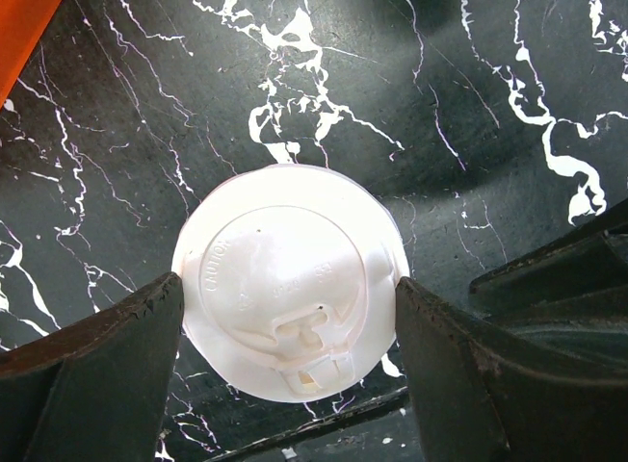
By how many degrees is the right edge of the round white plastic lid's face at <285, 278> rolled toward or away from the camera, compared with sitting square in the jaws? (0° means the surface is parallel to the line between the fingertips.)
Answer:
toward by 1 deg
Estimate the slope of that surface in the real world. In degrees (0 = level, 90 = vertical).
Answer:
8 deg
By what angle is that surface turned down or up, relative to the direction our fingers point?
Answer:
up by 39 deg
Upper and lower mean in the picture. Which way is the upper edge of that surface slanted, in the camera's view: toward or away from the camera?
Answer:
toward
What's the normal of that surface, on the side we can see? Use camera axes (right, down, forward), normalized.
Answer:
(0.03, 0.18, -0.98)
